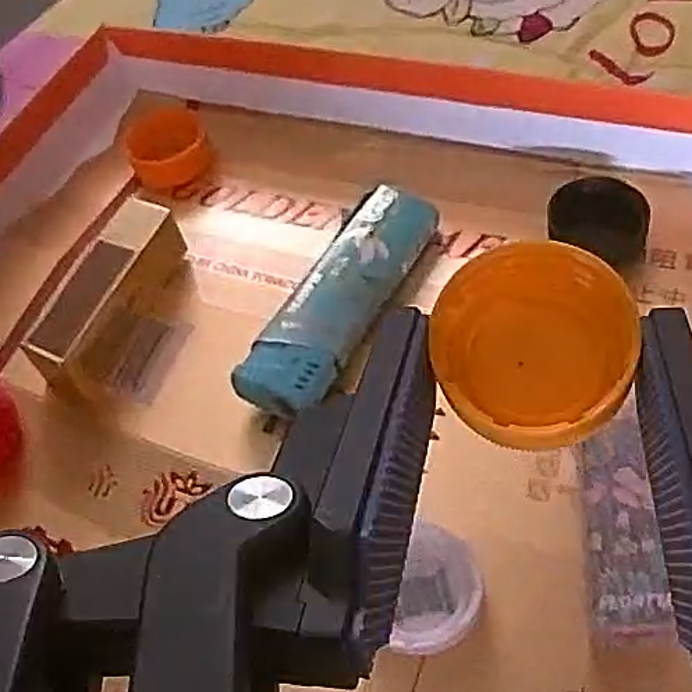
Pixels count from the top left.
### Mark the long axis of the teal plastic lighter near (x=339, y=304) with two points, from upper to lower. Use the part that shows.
(x=419, y=194) and (x=260, y=414)

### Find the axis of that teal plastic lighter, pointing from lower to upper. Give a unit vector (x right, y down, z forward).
(0.50, -0.73, 0.47)

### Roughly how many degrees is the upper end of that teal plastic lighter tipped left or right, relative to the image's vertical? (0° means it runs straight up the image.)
36° right

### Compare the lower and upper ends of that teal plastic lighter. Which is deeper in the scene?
Upper

